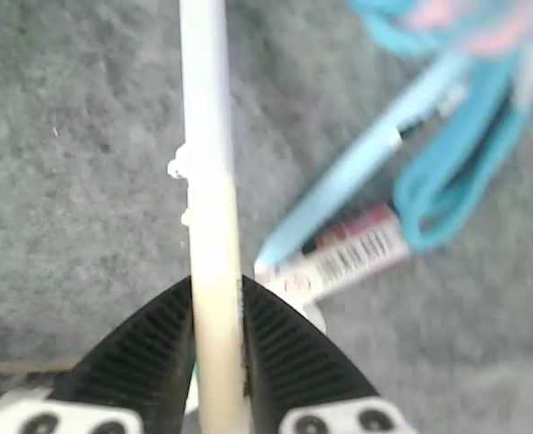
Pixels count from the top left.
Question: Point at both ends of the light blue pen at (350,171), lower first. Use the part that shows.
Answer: (257,272) and (462,51)

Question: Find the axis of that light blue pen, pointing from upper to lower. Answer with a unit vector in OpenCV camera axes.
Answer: [-0.62, 0.71, 0.33]

